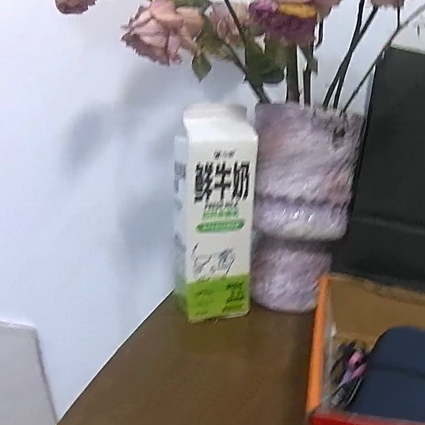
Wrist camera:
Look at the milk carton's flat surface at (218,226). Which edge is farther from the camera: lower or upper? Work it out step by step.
Normal (right, down, forward): x=0.29, y=0.21, z=-0.94
Result: the lower edge
